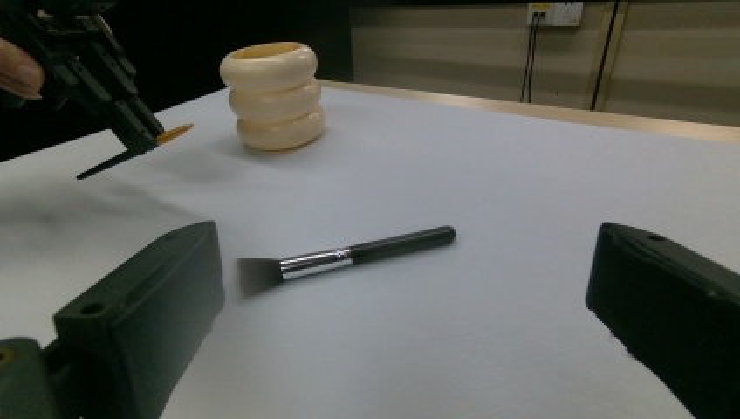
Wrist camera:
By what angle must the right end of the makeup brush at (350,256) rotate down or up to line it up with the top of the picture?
Turn it down by 12 deg.

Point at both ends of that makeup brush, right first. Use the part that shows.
(455,233) and (240,279)

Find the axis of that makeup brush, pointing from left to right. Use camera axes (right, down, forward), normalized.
[0.97, -0.20, 0.13]

